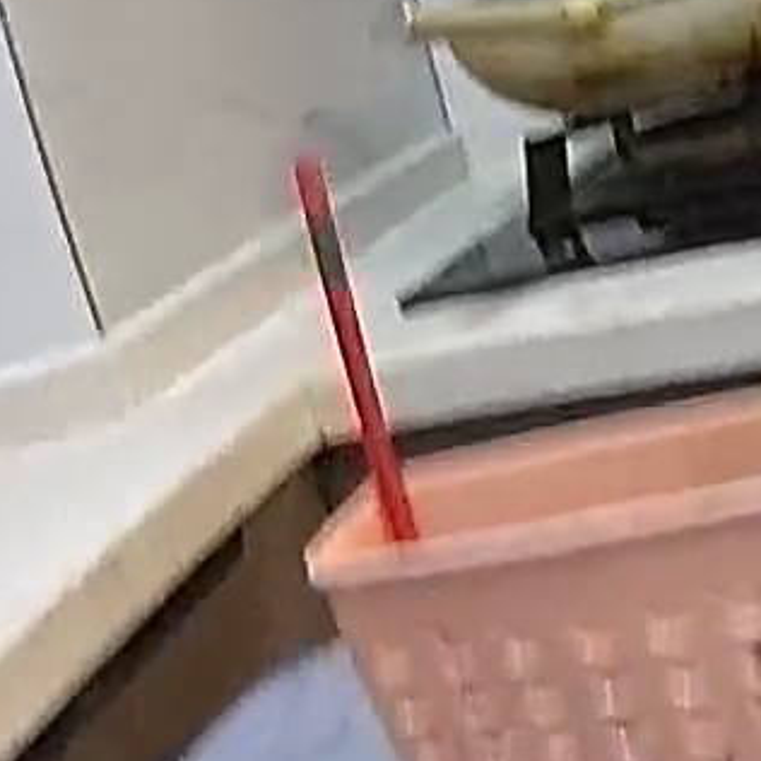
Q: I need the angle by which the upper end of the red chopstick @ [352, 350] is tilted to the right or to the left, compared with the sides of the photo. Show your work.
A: Ends: upper [305, 155]; lower [405, 544]
Result: 14 degrees left
